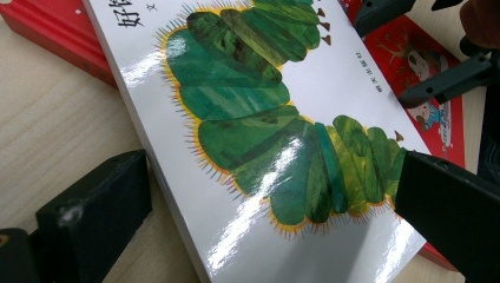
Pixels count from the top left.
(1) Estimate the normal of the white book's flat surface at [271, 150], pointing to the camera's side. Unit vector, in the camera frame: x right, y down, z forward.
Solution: x=0.39, y=-0.33, z=-0.86
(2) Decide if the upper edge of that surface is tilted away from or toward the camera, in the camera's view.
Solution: away
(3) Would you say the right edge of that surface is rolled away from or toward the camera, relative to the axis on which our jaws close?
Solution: away
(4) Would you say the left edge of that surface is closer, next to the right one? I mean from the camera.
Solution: yes
